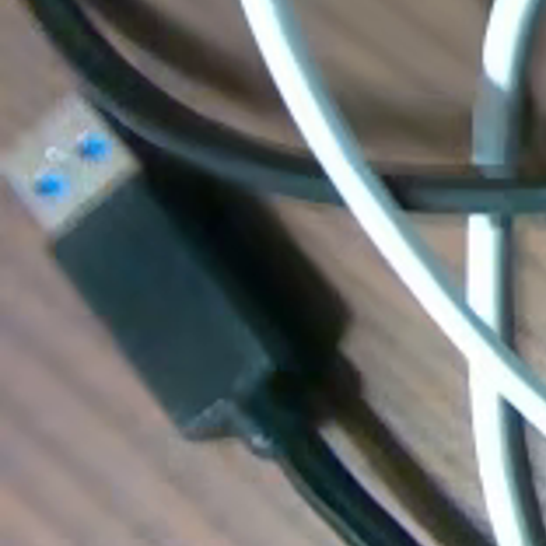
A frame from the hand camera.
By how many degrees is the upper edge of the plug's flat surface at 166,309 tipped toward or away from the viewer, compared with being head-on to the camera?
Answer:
1° away
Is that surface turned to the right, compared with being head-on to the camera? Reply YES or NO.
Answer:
NO
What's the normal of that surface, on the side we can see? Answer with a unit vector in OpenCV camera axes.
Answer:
(-0.78, -0.03, -0.62)
